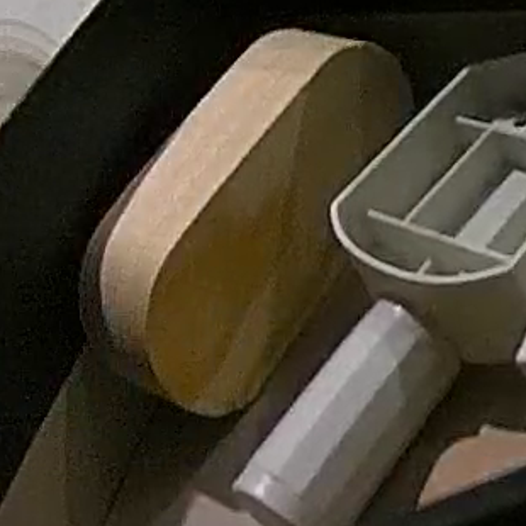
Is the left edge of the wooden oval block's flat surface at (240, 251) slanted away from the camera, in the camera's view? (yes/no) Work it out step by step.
Normal (right, down, forward): [0.61, 0.17, -0.78]
Result: no
